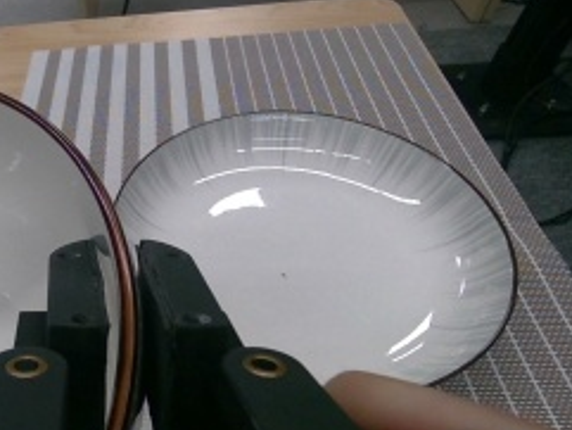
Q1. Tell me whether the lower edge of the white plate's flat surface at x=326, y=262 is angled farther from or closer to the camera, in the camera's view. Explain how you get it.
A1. Normal (right, down, forward): [0.14, -0.66, -0.74]
Result: Closer.

